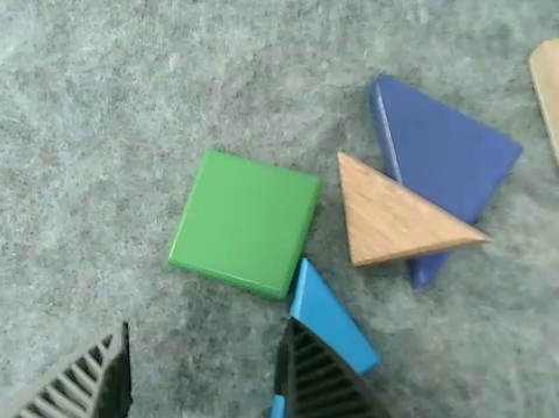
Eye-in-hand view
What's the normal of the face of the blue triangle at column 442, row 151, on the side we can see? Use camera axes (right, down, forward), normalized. x=0.08, y=-0.29, z=-0.95
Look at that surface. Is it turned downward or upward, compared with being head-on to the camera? Up
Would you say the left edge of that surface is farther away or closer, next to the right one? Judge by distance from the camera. Closer
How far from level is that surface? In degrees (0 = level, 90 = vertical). 2 deg
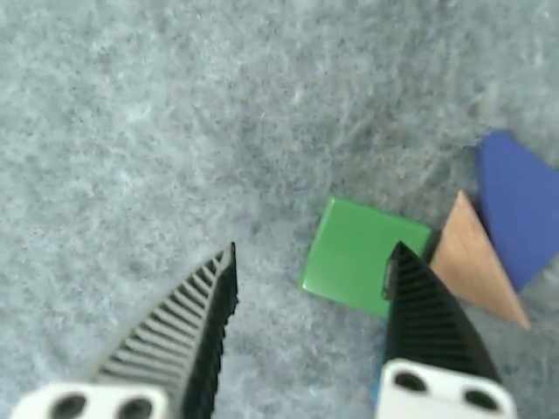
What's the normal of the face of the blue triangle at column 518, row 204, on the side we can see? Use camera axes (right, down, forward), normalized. x=-0.06, y=0.20, z=-0.98
